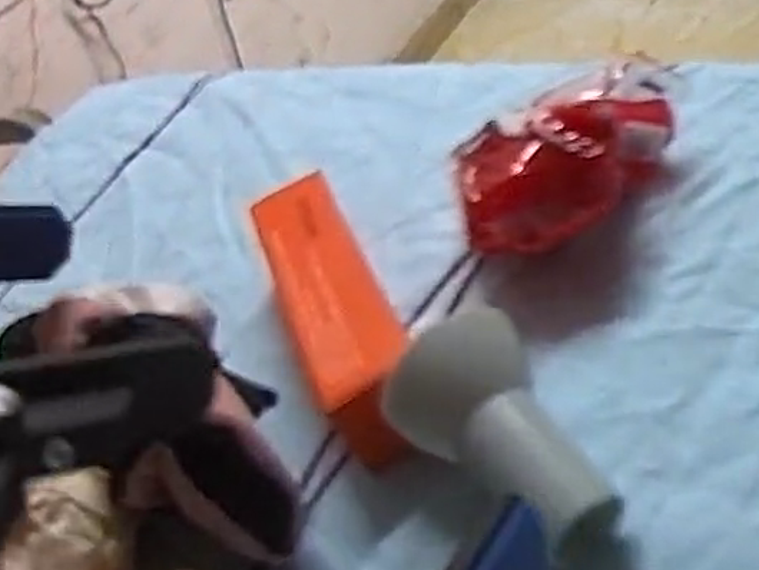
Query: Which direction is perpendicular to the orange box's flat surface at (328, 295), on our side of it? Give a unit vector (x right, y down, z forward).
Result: [-0.38, -0.70, -0.60]
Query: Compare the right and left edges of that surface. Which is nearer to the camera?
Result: right
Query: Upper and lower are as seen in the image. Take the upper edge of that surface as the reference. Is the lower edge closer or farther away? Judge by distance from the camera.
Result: closer
